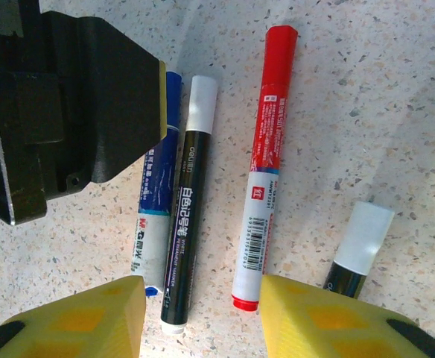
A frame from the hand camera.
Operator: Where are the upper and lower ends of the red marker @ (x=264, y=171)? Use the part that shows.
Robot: (x=285, y=25) and (x=243, y=310)
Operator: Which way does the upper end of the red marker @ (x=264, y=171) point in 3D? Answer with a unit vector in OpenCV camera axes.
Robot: [0.15, -0.99, 0.06]
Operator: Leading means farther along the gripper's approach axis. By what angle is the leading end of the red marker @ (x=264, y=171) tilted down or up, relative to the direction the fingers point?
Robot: Up by 61°
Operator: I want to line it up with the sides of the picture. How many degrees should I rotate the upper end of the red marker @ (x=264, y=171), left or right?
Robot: Turn it left by 8°
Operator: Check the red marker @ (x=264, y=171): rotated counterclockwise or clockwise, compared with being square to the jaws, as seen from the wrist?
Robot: Clockwise
